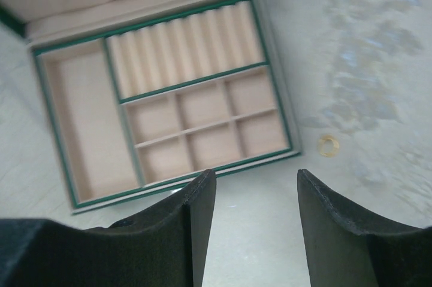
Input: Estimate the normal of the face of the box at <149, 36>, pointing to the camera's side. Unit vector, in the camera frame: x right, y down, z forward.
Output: [-0.12, 0.08, -0.99]
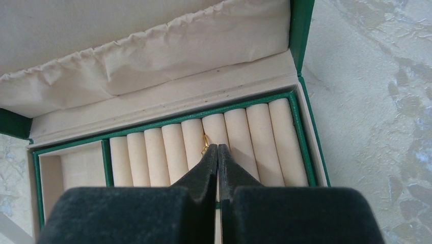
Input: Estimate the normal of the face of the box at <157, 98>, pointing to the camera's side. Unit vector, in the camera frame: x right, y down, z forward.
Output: [-0.20, -0.06, -0.98]
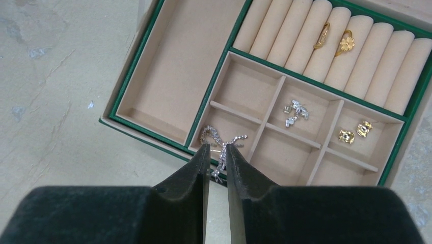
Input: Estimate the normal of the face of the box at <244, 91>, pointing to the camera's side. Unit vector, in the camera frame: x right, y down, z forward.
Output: [-0.09, -0.03, -1.00]
